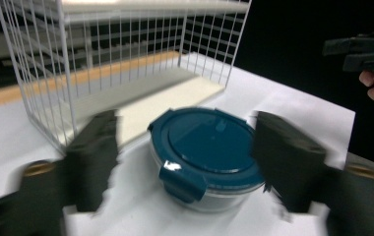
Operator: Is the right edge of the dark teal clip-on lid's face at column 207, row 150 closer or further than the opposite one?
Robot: Further
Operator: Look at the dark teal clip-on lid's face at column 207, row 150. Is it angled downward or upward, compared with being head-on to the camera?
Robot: Up
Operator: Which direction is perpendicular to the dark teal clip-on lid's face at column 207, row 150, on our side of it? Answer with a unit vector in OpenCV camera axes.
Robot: [0.18, -0.82, -0.55]
